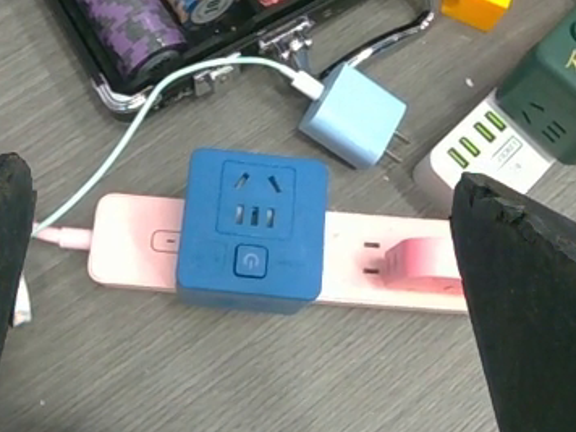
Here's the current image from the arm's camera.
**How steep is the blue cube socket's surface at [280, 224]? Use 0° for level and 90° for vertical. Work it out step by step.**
Normal (right, down, forward): [0.12, -0.22, -0.97]
Up: [0.11, -0.22, -0.97]
Result: 0 degrees

